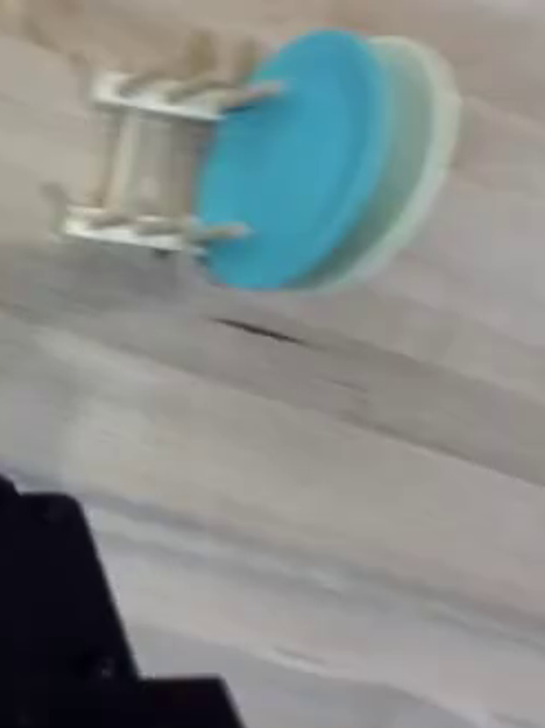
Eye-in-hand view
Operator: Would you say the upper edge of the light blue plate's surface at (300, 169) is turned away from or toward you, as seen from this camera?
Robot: away from me
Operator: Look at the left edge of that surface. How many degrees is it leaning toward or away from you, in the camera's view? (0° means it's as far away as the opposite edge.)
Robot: away from me by 52 deg
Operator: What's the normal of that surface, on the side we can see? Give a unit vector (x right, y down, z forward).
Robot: [-0.76, -0.16, -0.62]
